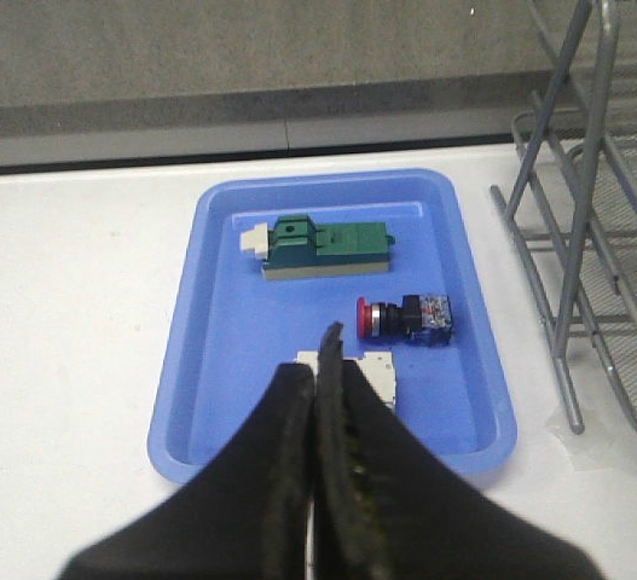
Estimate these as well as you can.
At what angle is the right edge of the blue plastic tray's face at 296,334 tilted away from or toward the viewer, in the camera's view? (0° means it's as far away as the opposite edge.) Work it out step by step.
Normal (right, down, forward): x=-0.07, y=-0.64, z=-0.76
Result: toward by 7 degrees
